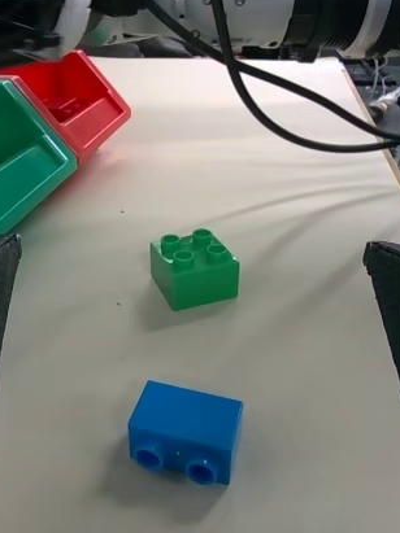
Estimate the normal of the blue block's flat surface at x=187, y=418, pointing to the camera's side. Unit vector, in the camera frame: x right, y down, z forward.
x=0.02, y=-0.84, z=-0.55

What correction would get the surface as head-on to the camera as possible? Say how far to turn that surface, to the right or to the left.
turn it 1° left

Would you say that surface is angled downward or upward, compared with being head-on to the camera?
up

